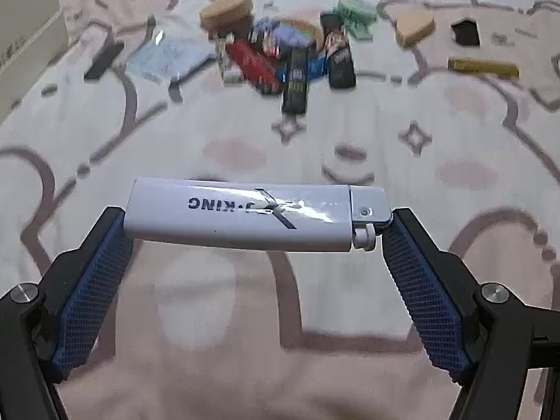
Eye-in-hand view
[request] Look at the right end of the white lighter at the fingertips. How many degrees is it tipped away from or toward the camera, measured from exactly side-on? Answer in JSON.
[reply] {"direction": "toward", "degrees": 5}
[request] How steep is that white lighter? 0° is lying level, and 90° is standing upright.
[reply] 2°
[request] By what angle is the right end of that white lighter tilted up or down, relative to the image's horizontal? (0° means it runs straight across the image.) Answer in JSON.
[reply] {"direction": "down", "degrees": 2}
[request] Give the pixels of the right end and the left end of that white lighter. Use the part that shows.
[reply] <392, 219> and <124, 209>
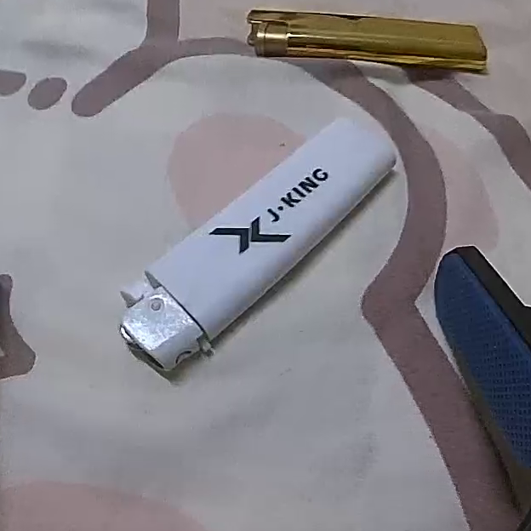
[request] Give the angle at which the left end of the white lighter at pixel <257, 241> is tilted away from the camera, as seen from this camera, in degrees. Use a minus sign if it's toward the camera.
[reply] -23
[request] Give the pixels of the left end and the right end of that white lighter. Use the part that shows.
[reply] <132, 349> and <376, 125>
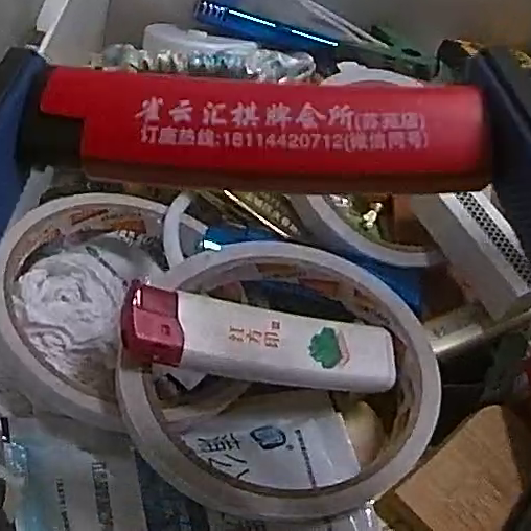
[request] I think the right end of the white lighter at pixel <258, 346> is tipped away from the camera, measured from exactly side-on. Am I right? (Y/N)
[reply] Y
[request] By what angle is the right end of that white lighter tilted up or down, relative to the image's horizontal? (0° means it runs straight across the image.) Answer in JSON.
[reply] {"direction": "down", "degrees": 10}
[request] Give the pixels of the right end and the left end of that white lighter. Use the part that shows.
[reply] <398, 364> and <120, 315>
